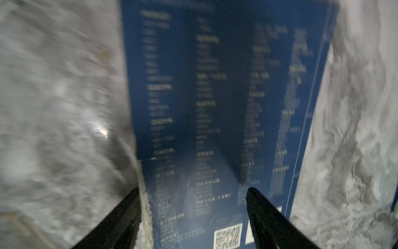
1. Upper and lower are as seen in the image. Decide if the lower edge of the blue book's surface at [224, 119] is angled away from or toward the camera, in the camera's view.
Away from the camera.
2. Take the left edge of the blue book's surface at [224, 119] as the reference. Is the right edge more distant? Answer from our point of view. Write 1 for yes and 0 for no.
1
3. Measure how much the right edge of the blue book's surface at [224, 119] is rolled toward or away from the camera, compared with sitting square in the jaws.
Away from the camera by 17°.
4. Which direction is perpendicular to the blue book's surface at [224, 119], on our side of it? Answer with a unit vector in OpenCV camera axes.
[0.30, 0.29, -0.91]
